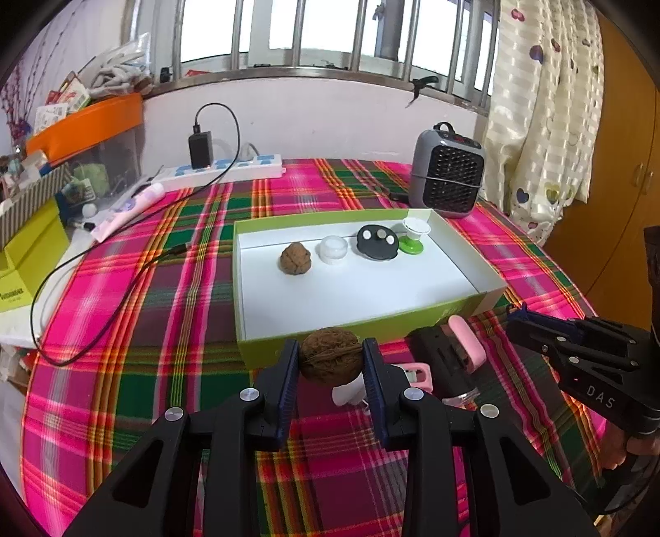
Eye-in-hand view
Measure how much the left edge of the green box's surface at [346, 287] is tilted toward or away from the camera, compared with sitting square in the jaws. 4 deg toward the camera.
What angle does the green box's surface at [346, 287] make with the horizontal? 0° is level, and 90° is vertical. 1 deg.
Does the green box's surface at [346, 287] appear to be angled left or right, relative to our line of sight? Right.
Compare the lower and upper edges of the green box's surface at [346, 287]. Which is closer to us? The lower edge.
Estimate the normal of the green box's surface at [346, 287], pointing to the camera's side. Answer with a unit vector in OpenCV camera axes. (0.08, -0.75, -0.66)
